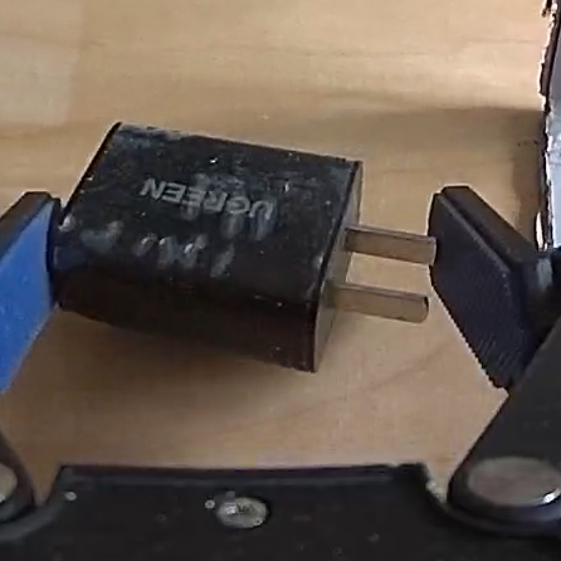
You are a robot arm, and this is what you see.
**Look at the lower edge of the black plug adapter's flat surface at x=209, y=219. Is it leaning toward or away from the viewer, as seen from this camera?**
Toward.

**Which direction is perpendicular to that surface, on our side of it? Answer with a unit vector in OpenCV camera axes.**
(-0.02, -0.53, -0.85)

